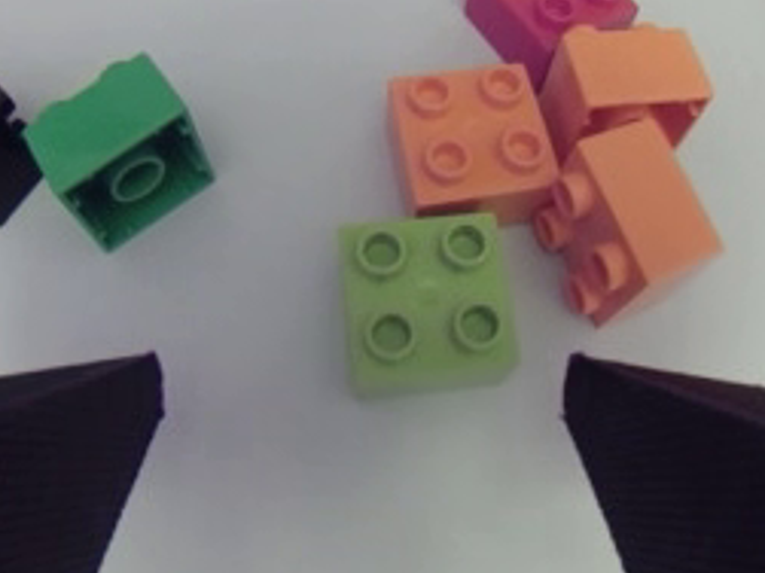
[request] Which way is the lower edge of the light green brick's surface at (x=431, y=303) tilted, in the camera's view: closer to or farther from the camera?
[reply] closer to the camera
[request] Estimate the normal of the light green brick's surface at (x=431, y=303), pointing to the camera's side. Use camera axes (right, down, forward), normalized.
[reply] [0.01, -0.33, -0.94]
